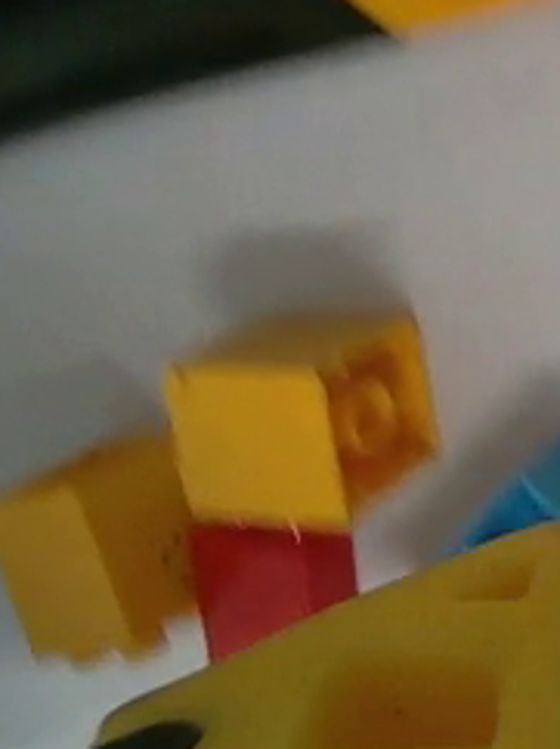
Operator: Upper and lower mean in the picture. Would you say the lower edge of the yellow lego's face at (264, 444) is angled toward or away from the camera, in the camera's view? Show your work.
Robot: Normal (right, down, forward): [-0.63, 0.35, -0.69]
Result: Away
